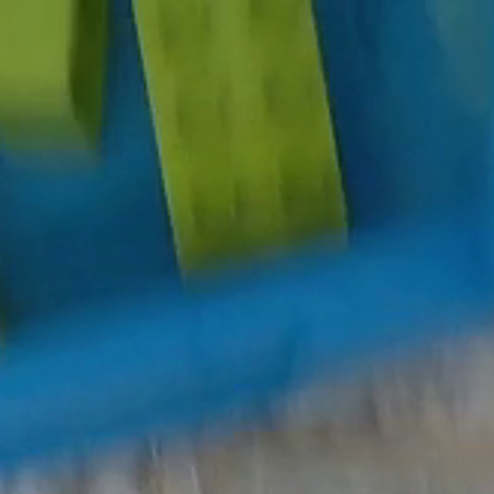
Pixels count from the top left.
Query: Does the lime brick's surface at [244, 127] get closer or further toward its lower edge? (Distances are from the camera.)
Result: Closer
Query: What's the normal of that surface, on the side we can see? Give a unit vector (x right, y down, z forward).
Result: [-0.08, -0.27, -0.96]
